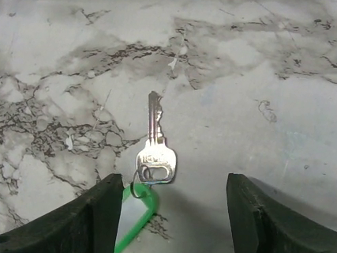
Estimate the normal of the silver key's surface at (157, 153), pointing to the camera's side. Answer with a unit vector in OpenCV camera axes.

x=-0.46, y=-0.17, z=-0.87

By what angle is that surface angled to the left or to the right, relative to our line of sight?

To the left by 30 deg

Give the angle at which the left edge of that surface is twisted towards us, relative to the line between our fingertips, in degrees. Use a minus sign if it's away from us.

-25

